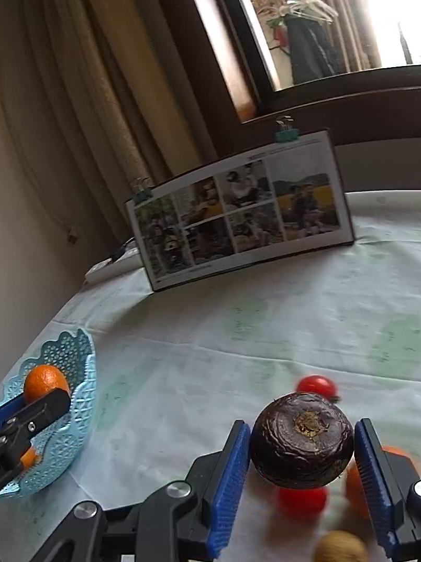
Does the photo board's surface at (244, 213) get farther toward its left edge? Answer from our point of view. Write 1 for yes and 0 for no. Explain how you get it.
Normal (right, down, forward): x=-0.39, y=0.27, z=-0.88
Result: 1
